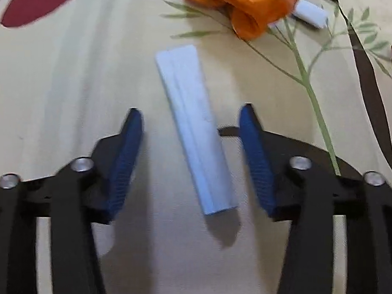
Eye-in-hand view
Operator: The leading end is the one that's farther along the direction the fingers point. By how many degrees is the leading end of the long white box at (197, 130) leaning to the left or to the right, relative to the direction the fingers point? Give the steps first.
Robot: Ends: upper (173, 47); lower (222, 212)
Axis, lower to upper (right, down, forward): [-0.25, -0.90, 0.37]
Fingers: [-0.03, -0.60, 0.80]
Result: left by 16°
